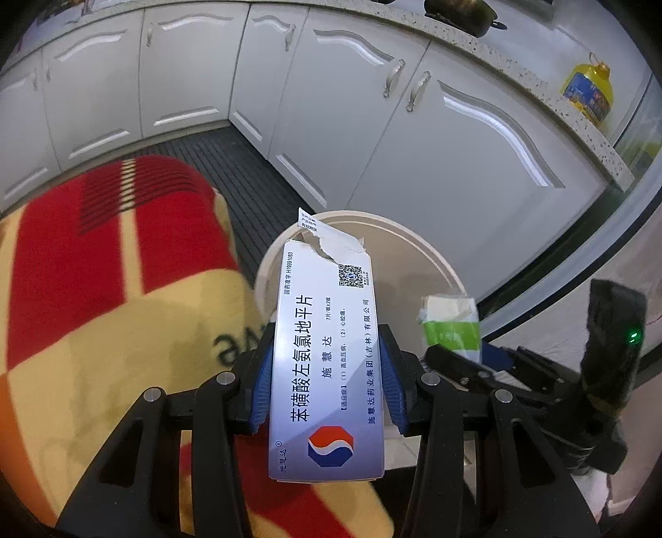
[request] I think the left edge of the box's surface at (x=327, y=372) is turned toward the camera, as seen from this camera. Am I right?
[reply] Yep.
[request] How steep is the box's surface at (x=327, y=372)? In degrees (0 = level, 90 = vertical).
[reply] 9 deg.
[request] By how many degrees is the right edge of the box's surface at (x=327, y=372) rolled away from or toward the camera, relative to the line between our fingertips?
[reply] 10 deg away.
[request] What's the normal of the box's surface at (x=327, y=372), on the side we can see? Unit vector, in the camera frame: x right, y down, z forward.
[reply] (0.19, -0.50, -0.84)
